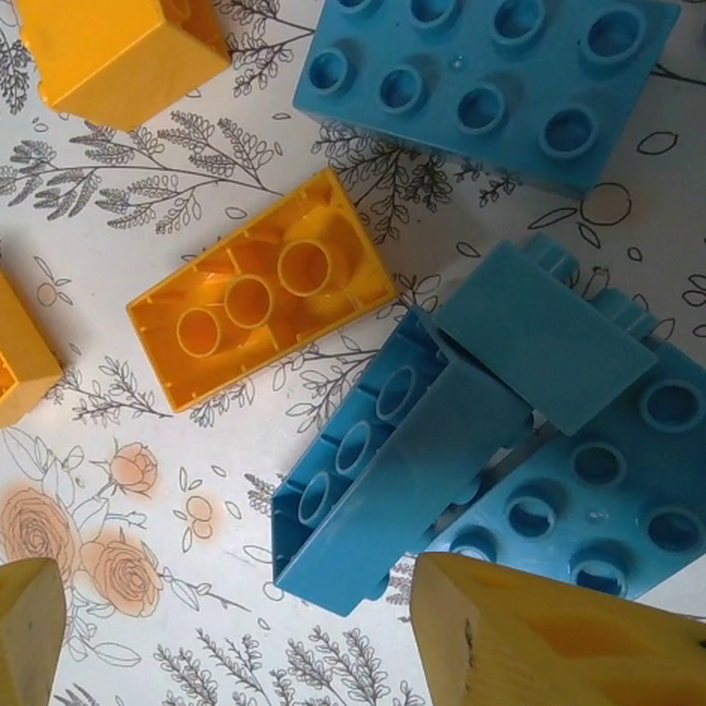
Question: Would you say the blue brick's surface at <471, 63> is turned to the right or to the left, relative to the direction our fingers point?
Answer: left

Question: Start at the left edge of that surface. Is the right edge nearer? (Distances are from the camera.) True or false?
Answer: true

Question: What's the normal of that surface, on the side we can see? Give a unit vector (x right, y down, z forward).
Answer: x=-0.29, y=0.12, z=-0.95

